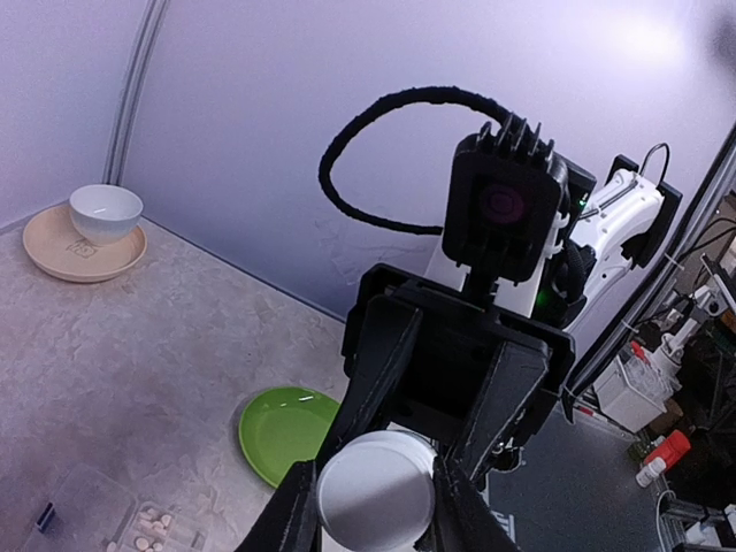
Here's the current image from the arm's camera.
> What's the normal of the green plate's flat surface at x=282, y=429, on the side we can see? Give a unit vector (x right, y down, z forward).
[0.43, -0.78, -0.46]
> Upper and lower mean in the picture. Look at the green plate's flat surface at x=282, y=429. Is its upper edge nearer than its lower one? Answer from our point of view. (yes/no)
No.
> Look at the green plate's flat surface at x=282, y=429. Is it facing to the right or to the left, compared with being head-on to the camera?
Right.
